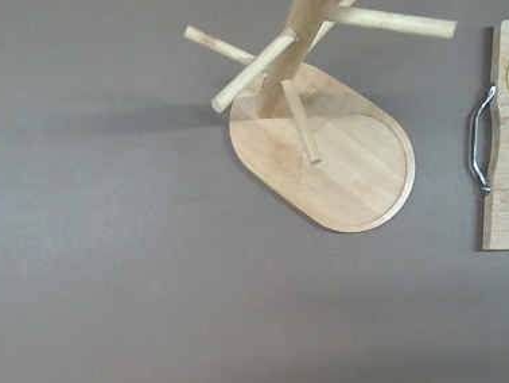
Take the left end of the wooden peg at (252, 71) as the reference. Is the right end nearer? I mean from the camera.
no

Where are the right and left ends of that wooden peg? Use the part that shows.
(293, 31) and (213, 108)

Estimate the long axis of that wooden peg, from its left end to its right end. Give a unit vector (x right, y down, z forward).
[0.62, -0.64, 0.46]

